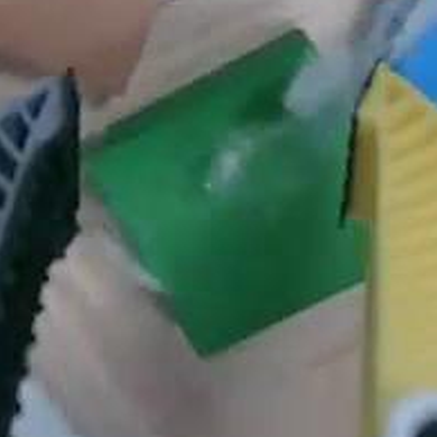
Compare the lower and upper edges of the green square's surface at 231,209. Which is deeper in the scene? lower
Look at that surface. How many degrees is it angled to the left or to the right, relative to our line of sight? 8 deg right
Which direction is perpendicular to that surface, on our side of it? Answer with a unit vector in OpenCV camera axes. [0.11, 0.44, -0.89]
